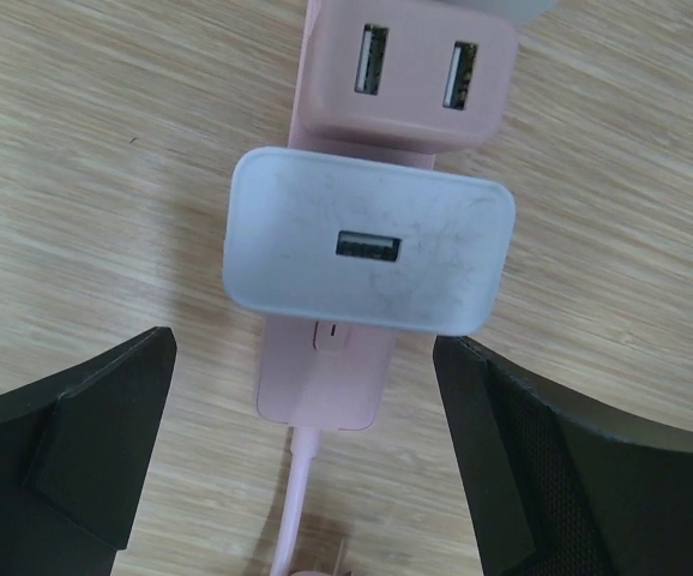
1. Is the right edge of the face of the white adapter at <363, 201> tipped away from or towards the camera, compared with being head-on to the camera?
Away.
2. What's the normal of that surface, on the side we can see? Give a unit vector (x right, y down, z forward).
x=0.12, y=0.26, z=-0.96
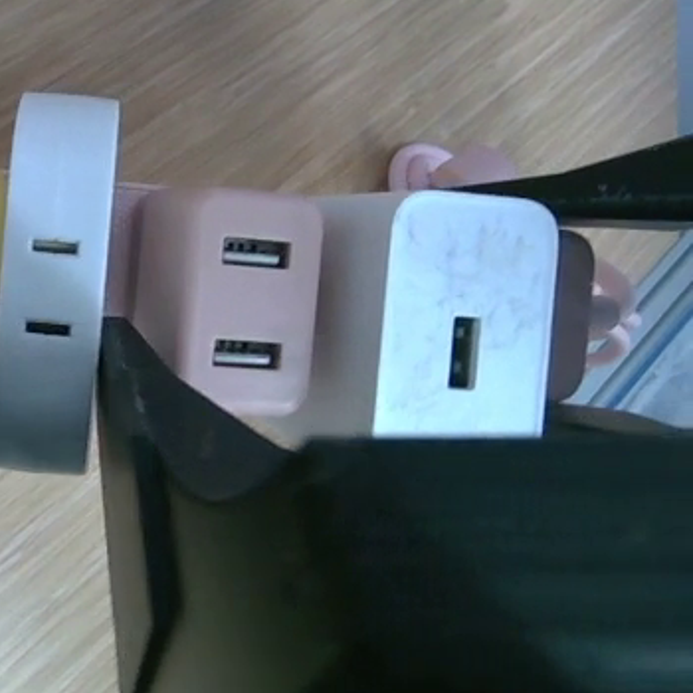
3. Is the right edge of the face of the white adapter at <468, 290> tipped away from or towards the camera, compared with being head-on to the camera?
Away.
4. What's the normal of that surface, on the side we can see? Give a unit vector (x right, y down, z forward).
x=0.46, y=0.15, z=-0.88
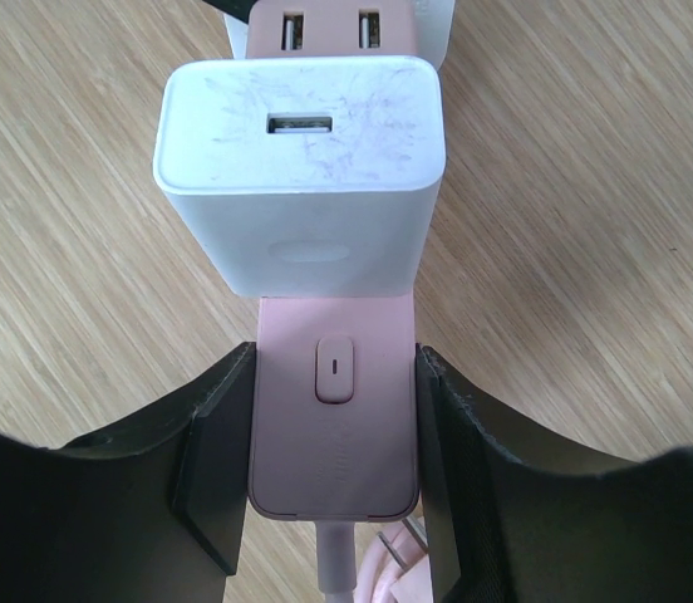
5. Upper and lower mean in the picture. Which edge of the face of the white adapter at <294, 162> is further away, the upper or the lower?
Upper.
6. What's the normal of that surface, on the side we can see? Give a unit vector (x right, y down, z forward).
x=-0.02, y=-0.31, z=-0.95
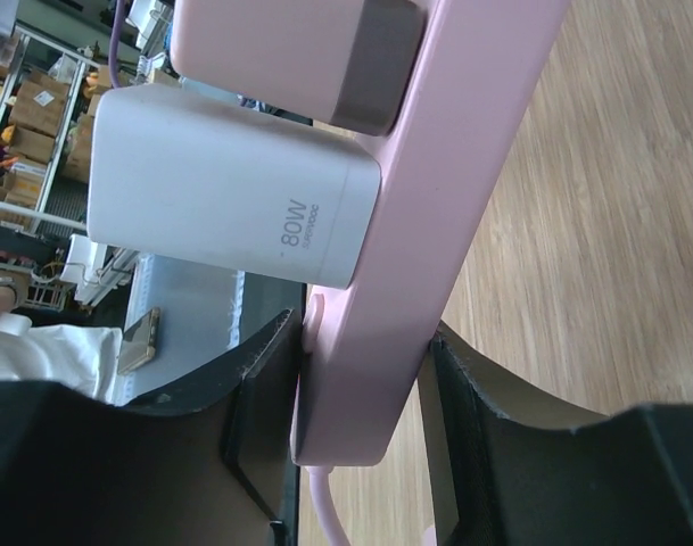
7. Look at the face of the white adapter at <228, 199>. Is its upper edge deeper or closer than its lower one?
Closer.
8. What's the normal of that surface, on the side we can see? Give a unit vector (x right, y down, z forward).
x=0.14, y=0.34, z=-0.93
